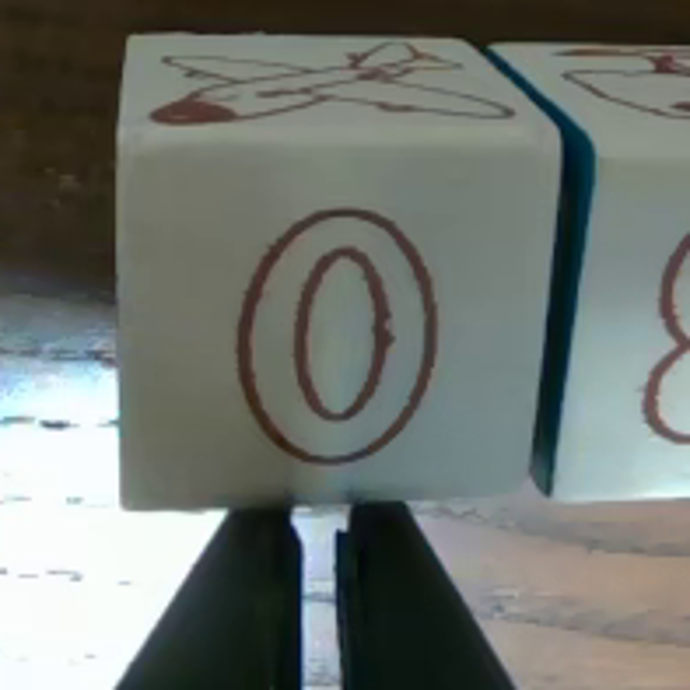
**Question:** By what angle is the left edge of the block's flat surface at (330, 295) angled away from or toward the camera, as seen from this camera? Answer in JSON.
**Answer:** {"direction": "toward", "degrees": 6}

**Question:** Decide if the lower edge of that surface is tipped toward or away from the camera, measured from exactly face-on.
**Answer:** Away

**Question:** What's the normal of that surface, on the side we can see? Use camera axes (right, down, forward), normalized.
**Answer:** x=0.11, y=0.46, z=-0.88

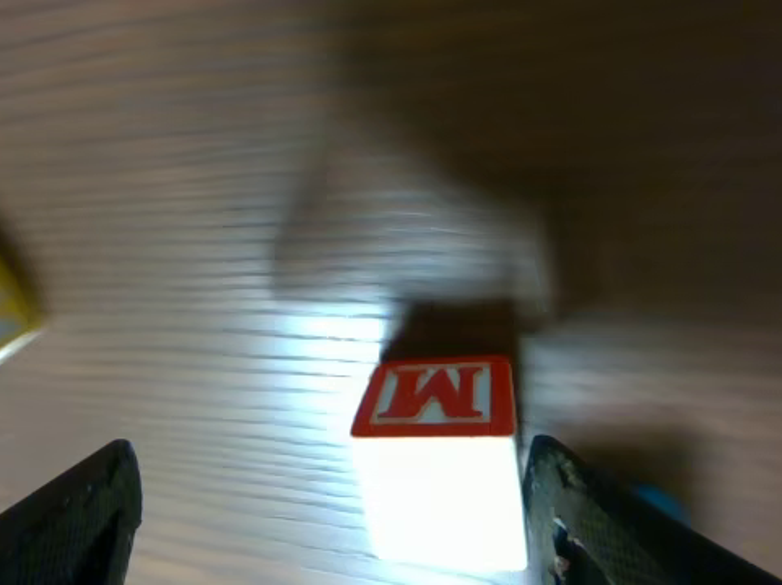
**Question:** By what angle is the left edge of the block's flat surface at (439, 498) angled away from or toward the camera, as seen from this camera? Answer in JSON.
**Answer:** {"direction": "away", "degrees": 7}

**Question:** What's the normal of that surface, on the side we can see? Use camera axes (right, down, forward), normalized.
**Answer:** x=-0.15, y=0.38, z=-0.91

